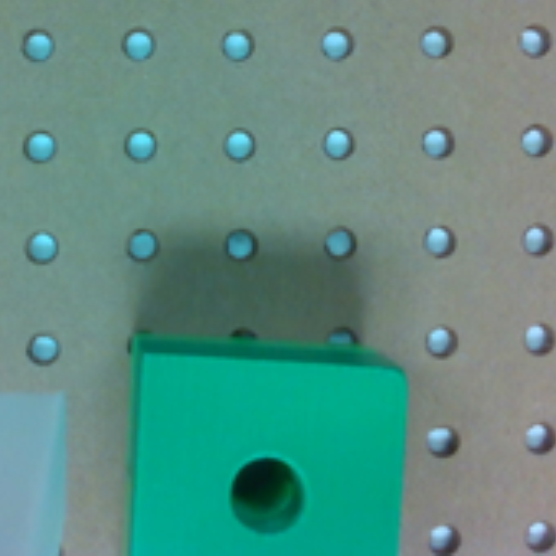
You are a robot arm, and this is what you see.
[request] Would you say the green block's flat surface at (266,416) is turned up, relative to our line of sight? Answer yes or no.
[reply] No.
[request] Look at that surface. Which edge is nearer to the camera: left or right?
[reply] Left.
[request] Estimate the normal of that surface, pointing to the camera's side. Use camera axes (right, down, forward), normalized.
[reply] x=0.22, y=0.12, z=-0.97
